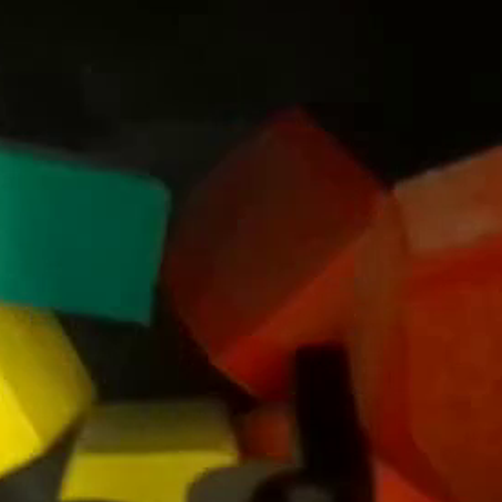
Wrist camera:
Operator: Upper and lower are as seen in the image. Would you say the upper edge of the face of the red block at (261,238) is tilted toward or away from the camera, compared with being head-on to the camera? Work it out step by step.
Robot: Normal (right, down, forward): [-0.62, -0.61, -0.49]
Result: Away from the camera
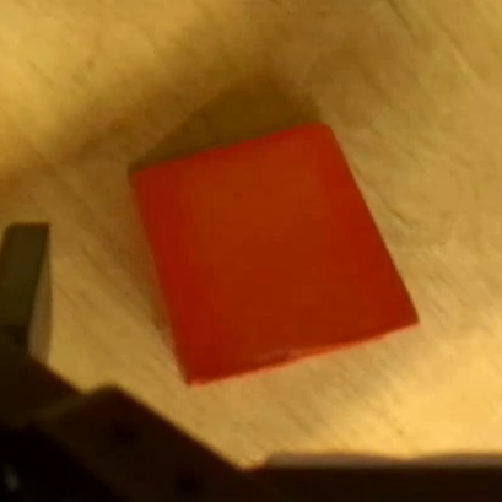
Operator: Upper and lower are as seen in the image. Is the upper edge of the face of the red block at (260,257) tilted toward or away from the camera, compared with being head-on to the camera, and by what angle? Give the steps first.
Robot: Normal (right, down, forward): [-0.04, -0.54, -0.84]
Result: Away from the camera by 33°
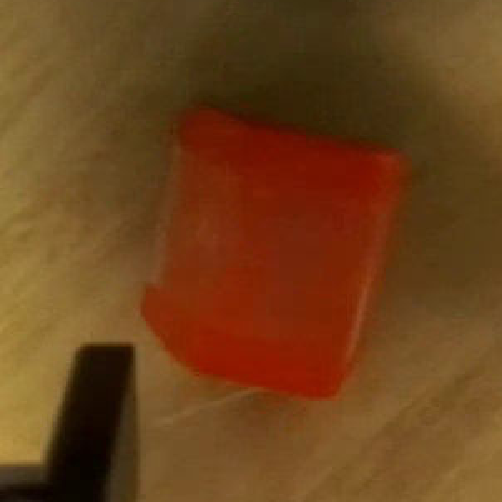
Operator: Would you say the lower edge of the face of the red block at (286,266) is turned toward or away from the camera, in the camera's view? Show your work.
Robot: Normal (right, down, forward): [0.09, 0.20, -0.98]
Result: Away from the camera
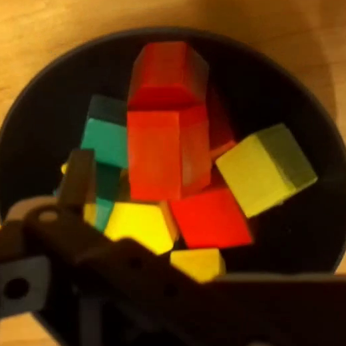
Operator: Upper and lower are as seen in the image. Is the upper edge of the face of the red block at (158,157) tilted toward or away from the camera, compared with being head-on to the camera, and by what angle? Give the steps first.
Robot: Normal (right, down, forward): [-0.07, 0.23, -0.97]
Result: Toward the camera by 11°
